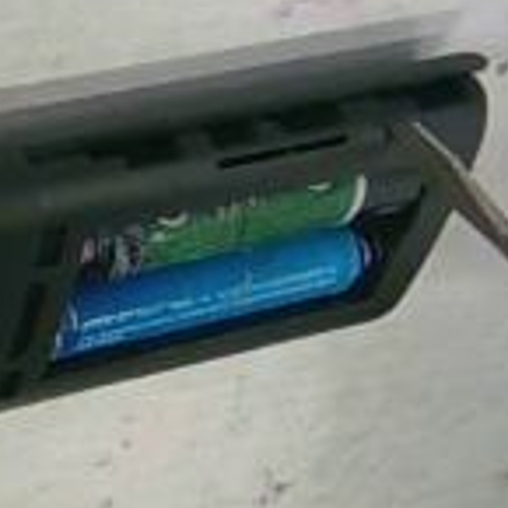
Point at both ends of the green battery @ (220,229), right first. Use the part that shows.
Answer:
(370,194) and (81,261)
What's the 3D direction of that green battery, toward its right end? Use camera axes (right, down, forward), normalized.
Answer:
[0.72, -0.19, 0.67]
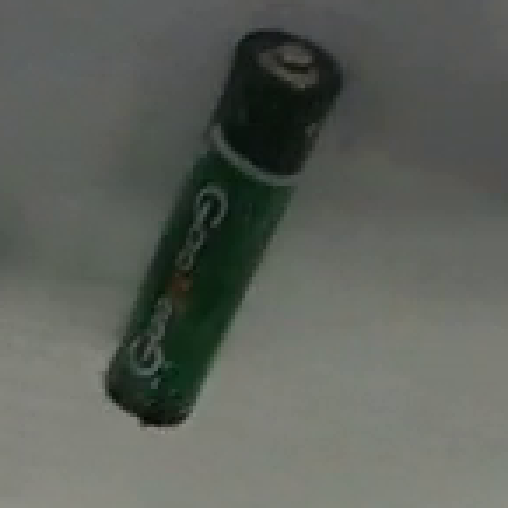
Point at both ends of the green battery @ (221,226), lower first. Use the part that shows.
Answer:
(136,420) and (304,38)
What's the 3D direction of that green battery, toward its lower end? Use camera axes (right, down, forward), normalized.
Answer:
[-0.35, 0.77, 0.53]
